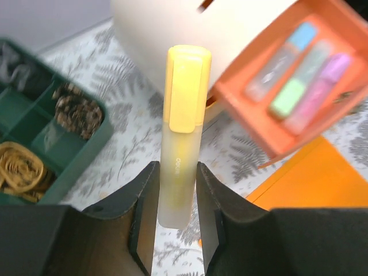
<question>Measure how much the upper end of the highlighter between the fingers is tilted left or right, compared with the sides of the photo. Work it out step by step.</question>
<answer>Ends: upper (x=190, y=45); lower (x=173, y=228)
Result: 5 degrees right</answer>
